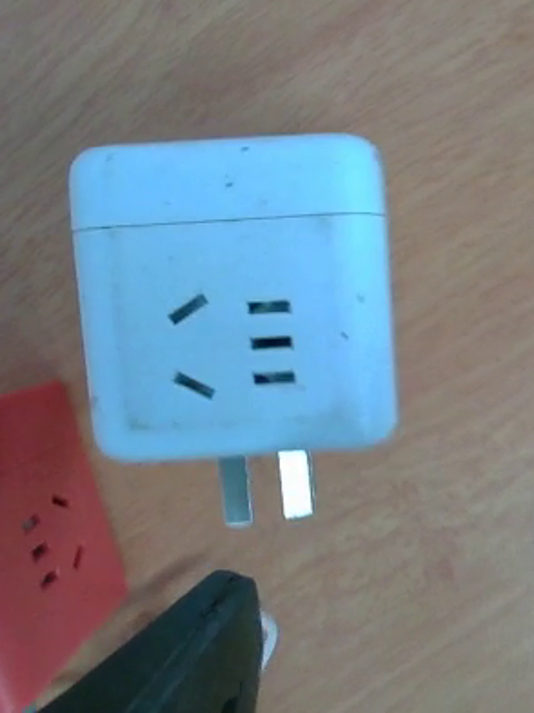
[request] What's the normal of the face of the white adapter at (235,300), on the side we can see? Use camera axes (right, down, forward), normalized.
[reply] x=-0.15, y=0.11, z=-0.98
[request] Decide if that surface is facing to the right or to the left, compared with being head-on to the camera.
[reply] left
